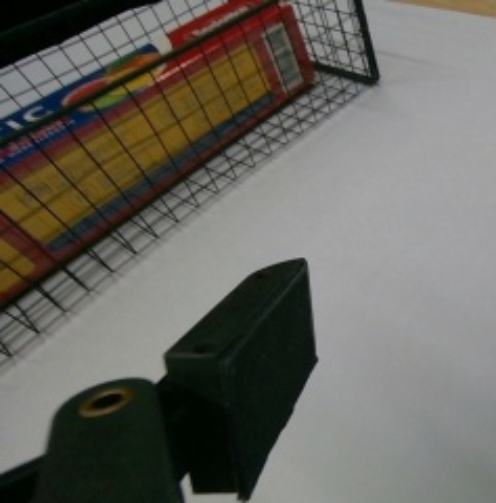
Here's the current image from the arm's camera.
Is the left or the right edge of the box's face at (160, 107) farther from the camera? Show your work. Normal (right, down, forward): x=0.52, y=0.43, z=-0.74
Result: Right.
